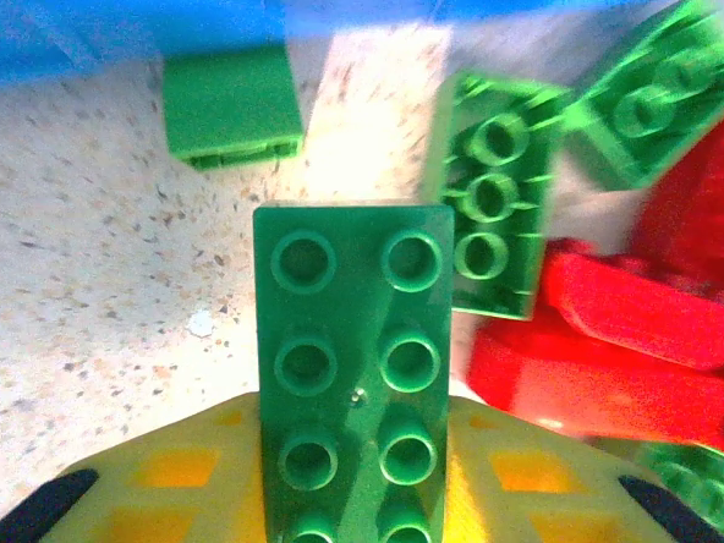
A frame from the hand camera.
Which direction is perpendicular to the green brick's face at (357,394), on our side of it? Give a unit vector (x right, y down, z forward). (0.05, 0.12, -0.99)
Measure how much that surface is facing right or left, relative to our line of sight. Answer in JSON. {"direction": "right", "degrees": 3}
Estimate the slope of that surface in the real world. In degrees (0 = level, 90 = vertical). 5 degrees
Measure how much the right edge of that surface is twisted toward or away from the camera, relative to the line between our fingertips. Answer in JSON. {"direction": "away", "degrees": 3}
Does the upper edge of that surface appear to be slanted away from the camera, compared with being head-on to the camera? No
